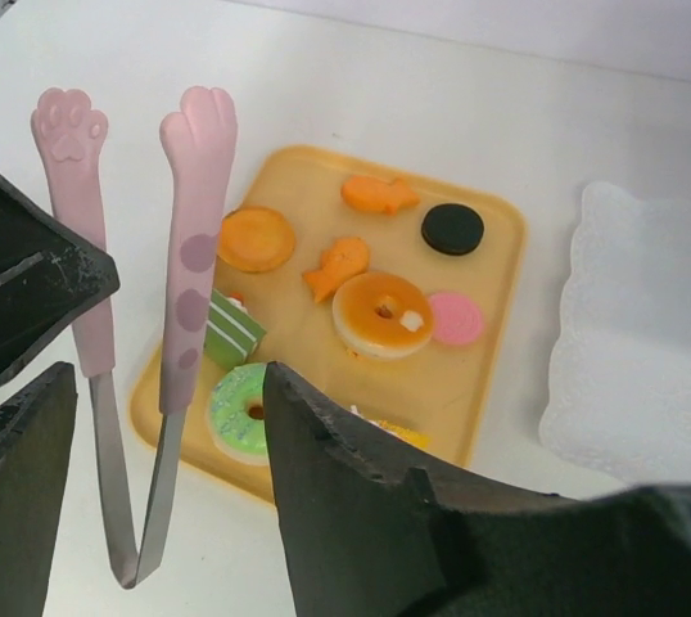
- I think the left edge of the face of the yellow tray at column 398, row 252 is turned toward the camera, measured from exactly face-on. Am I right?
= Yes.
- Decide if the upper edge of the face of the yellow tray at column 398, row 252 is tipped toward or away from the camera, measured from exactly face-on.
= Away from the camera.
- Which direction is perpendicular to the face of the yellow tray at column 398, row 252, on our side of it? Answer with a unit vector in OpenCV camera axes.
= [0.15, -0.52, -0.84]
